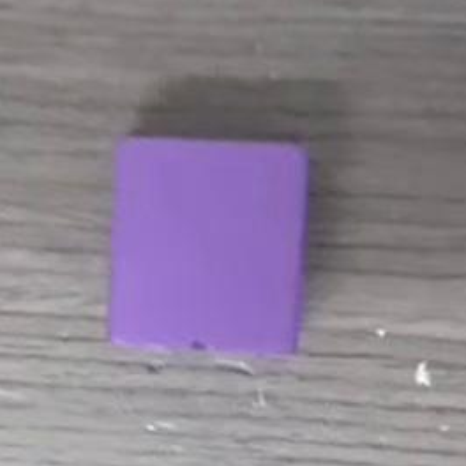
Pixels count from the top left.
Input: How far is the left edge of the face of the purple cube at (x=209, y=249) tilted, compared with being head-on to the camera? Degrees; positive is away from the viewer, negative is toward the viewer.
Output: 4
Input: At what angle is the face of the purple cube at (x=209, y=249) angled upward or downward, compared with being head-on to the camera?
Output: down by 3 degrees
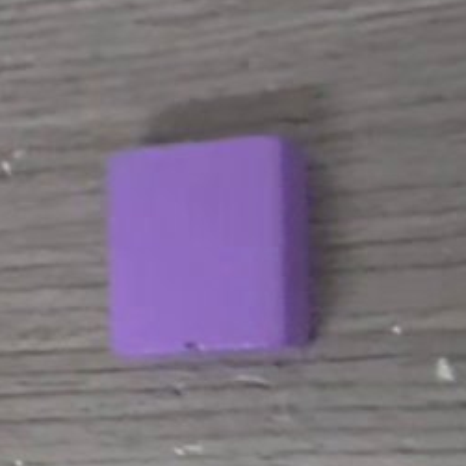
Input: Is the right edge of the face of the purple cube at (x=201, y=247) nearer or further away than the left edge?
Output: nearer
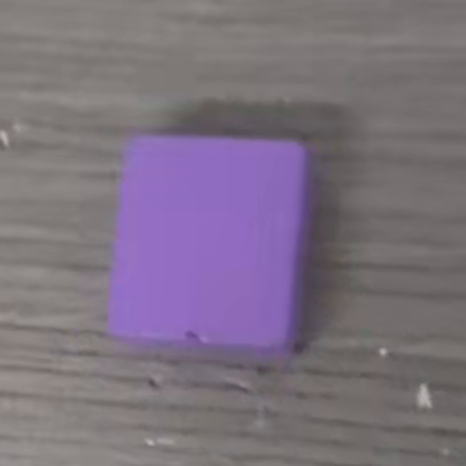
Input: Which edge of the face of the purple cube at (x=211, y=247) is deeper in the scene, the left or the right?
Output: left
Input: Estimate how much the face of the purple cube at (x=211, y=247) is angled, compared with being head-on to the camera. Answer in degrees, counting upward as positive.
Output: 12
